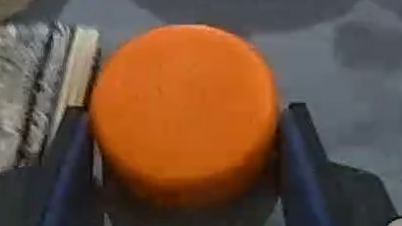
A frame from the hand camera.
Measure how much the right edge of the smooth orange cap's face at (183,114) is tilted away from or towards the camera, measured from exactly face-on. towards by 5 degrees
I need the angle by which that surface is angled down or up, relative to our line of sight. up by 25 degrees
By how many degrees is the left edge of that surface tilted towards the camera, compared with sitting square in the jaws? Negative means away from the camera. -4
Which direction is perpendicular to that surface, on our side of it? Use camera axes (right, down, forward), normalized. x=-0.05, y=-0.43, z=-0.90
